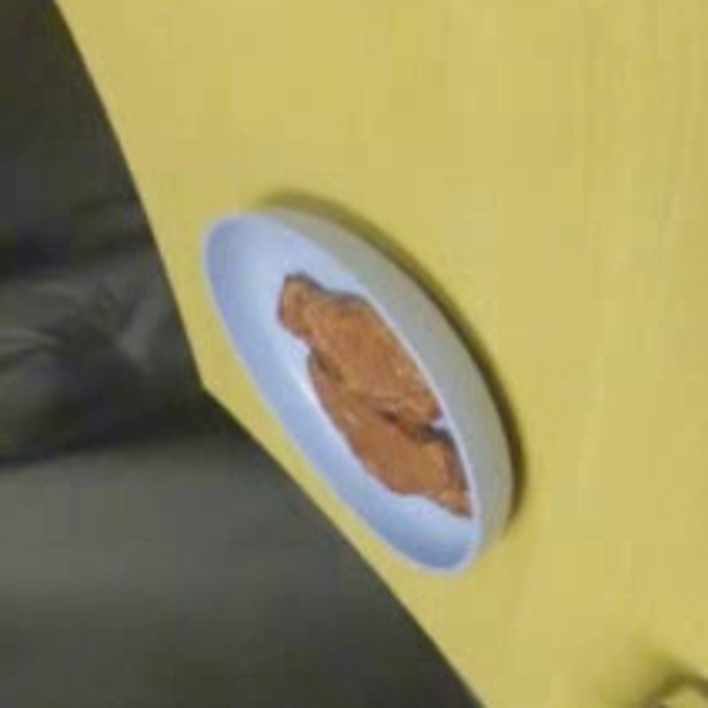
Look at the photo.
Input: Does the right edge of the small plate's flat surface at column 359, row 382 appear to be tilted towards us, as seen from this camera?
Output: yes
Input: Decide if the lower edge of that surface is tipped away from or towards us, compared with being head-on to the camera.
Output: away
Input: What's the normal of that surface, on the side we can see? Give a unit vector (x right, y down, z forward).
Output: x=-0.84, y=0.41, z=-0.36
